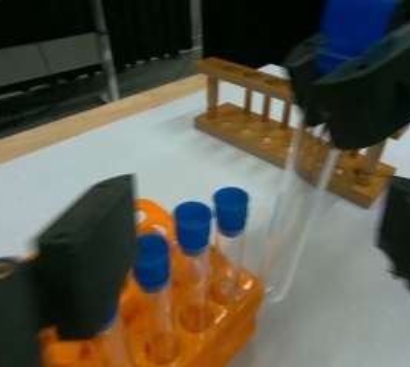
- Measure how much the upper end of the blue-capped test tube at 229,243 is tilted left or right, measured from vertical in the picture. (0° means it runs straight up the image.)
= 3° right
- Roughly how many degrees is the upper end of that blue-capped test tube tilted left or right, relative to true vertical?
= 1° right
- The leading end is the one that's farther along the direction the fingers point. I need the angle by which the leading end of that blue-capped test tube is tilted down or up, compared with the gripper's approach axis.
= 71° down
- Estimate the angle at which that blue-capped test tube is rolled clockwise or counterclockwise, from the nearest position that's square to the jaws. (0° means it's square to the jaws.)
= 2° clockwise
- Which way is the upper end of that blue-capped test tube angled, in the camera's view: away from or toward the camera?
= toward the camera
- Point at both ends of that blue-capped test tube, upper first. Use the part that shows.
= 232,187 and 225,303
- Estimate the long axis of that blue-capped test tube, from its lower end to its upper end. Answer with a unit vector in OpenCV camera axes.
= (0.00, -0.81, -0.59)
